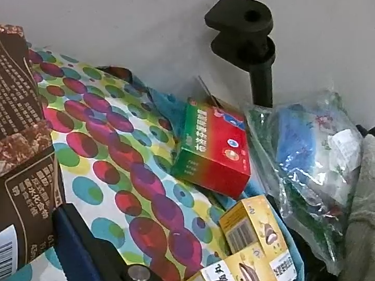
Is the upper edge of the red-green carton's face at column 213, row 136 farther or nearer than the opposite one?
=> farther
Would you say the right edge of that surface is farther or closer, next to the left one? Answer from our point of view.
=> farther
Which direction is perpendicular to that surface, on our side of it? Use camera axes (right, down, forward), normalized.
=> x=0.35, y=-0.79, z=-0.50
